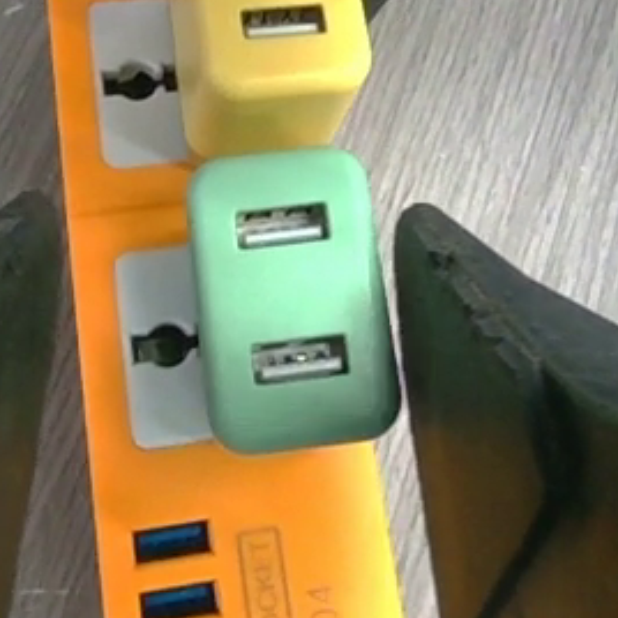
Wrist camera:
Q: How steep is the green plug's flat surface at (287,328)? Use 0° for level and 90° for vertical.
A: 7 degrees
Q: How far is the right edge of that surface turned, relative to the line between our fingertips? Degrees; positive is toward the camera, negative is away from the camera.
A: -2
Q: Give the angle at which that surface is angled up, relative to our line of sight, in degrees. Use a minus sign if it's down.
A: 1
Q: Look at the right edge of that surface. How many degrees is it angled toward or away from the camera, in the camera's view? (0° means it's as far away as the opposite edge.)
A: 4 degrees away from the camera
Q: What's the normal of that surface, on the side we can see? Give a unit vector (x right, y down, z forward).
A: x=0.09, y=-0.03, z=-1.00
